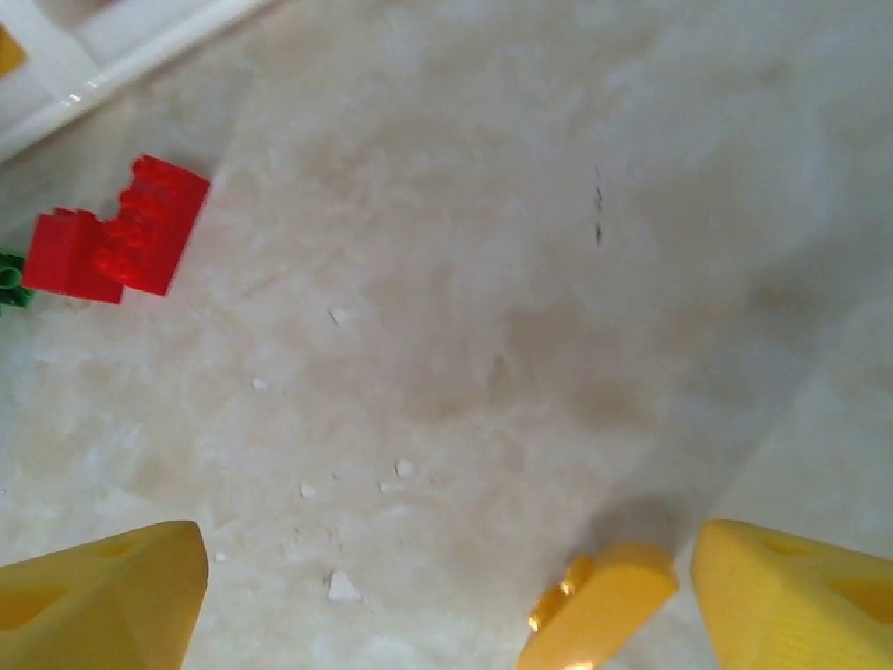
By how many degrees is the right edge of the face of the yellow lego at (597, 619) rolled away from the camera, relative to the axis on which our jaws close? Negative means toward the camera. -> -19
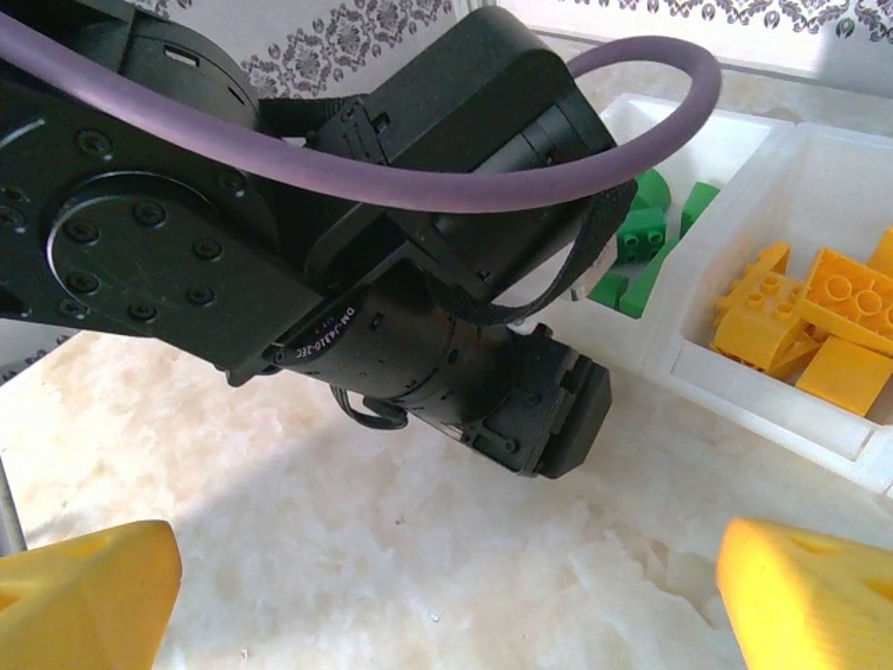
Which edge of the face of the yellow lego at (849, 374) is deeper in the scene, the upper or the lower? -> upper
